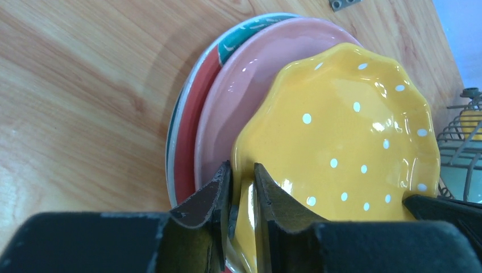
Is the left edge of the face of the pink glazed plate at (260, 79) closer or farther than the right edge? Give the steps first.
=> Normal (right, down, forward): x=0.46, y=0.02, z=-0.89
Result: Closer
